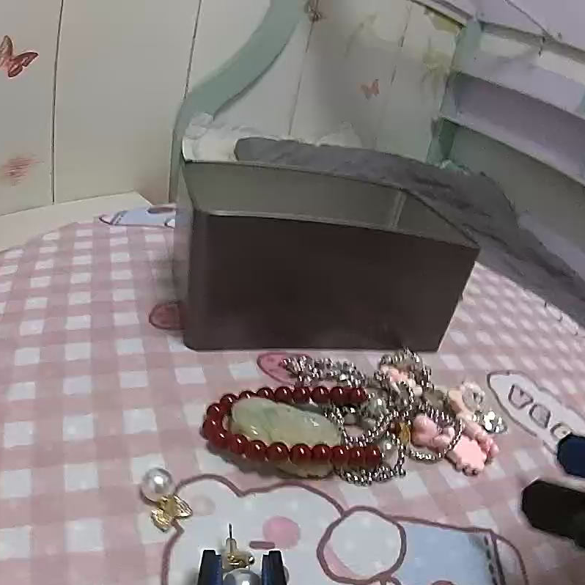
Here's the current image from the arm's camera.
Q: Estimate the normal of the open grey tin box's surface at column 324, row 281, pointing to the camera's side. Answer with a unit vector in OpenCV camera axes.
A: x=0.27, y=0.50, z=-0.82
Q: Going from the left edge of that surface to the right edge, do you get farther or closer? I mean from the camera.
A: Farther
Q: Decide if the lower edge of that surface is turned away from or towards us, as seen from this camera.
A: Away
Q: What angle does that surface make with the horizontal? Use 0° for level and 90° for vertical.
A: 89°
